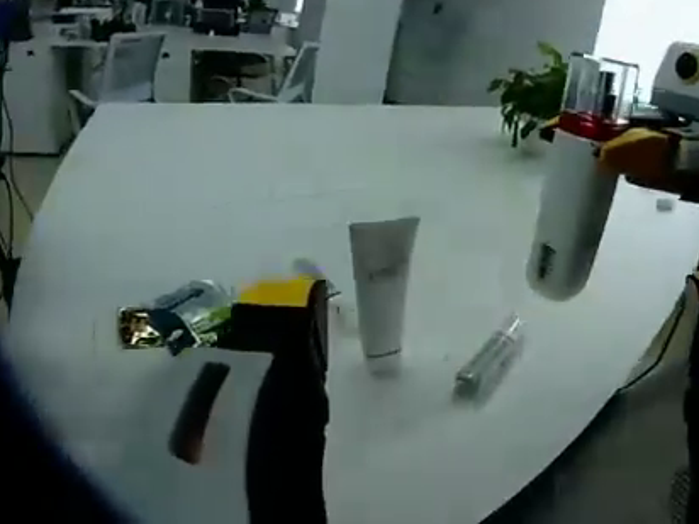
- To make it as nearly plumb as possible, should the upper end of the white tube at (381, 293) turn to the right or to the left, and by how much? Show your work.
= Ends: upper (384, 214); lower (381, 372)
Axis, lower to upper (right, down, forward): [0.02, -0.80, -0.60]
Up: [0.03, -0.78, -0.62]
Result: Turn it 1° right
